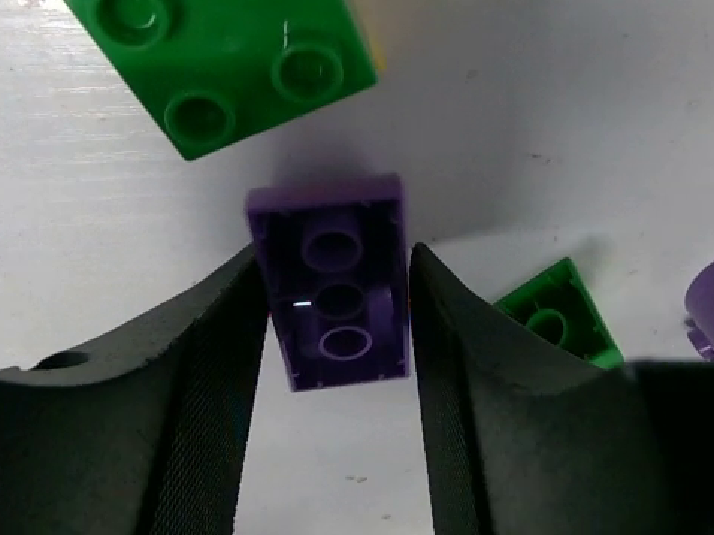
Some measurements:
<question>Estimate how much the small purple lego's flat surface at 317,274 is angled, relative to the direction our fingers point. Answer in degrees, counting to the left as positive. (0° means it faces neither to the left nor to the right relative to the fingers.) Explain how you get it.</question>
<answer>Normal (right, down, forward): [0.07, 0.69, -0.72]
Fingers: [0.02, -0.86, 0.52]
Result: -5</answer>
